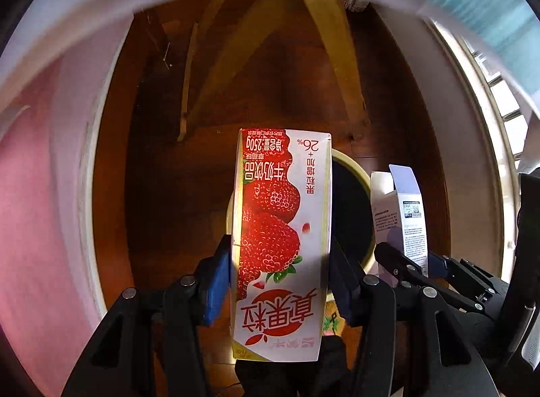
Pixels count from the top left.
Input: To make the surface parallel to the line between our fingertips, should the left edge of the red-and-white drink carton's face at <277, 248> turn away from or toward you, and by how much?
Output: turn it away from me by 1 degree
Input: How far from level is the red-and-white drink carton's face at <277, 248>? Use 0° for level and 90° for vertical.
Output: 7 degrees
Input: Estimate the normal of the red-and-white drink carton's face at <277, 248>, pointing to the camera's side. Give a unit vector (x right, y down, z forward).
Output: [-0.01, -0.12, -0.99]
